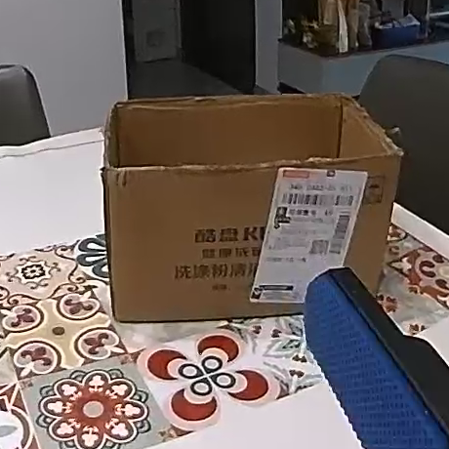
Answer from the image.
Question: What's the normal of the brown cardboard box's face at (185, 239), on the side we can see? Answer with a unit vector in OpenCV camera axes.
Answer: x=0.12, y=0.53, z=-0.84

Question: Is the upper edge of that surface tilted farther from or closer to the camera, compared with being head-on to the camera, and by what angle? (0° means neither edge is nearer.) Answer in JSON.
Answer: {"direction": "closer", "degrees": 34}

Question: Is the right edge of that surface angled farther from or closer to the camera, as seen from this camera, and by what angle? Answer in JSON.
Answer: {"direction": "farther", "degrees": 4}

